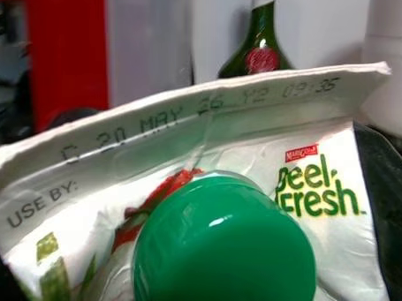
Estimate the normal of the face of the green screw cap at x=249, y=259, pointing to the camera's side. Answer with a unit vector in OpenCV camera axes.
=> (0.23, 0.30, -0.93)
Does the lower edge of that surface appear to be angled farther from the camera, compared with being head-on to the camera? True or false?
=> true
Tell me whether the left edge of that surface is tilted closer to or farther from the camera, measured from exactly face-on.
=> closer to the camera
